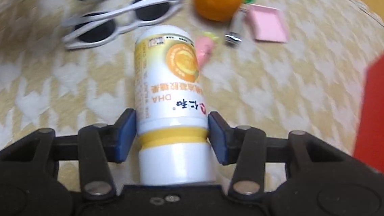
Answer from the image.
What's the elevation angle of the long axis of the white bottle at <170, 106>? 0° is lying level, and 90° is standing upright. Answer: 1°
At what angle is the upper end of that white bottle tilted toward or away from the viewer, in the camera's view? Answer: away by 23°
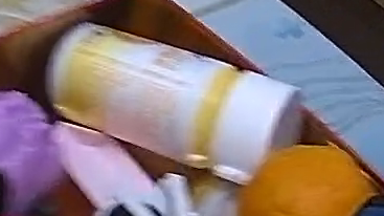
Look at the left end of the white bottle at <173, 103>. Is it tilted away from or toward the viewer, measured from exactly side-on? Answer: away
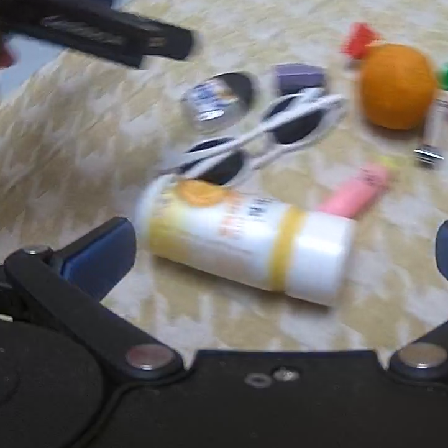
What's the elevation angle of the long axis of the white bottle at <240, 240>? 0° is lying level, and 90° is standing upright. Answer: 2°
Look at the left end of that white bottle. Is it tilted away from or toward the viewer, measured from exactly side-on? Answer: away
